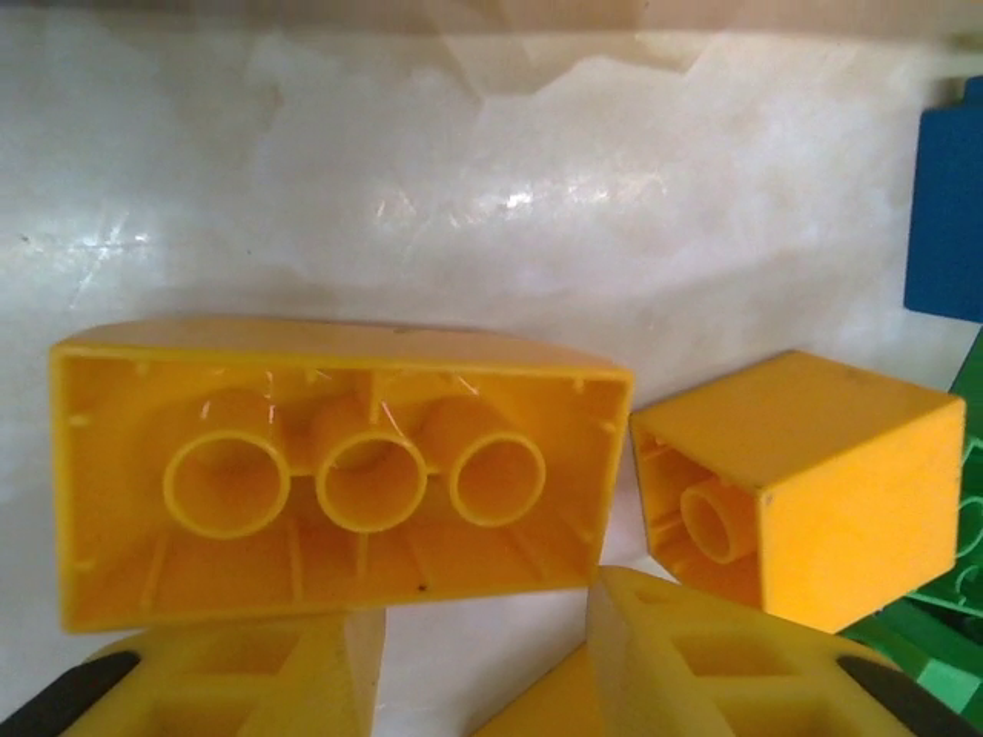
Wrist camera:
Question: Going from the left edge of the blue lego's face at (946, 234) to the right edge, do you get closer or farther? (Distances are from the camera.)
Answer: closer

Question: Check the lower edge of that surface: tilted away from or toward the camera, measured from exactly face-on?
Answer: away

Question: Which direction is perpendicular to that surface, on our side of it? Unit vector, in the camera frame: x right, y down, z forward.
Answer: [-0.91, 0.24, -0.34]

